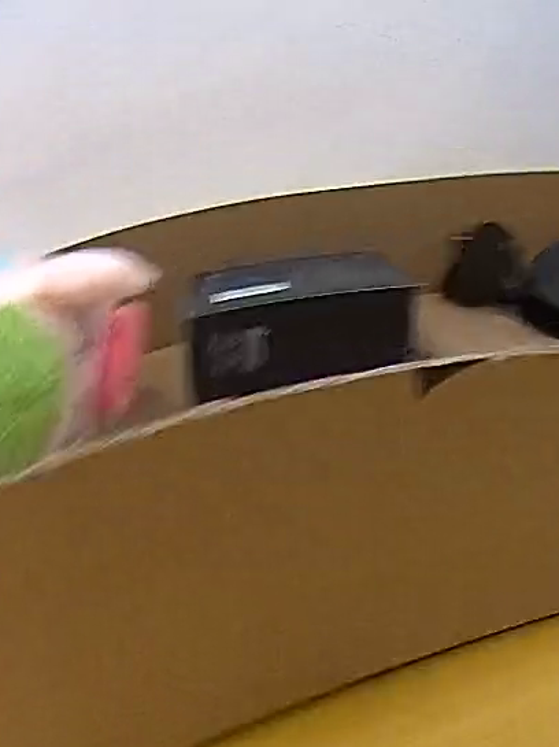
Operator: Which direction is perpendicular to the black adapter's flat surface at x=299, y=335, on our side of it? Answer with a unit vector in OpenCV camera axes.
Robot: [0.09, 0.28, -0.96]
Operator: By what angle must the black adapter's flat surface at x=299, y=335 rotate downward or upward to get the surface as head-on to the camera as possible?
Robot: turn it up by 14 degrees
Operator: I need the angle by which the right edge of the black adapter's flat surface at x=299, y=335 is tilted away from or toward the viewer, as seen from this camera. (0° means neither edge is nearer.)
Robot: away by 6 degrees
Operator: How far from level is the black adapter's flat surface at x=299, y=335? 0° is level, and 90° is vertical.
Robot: 89 degrees
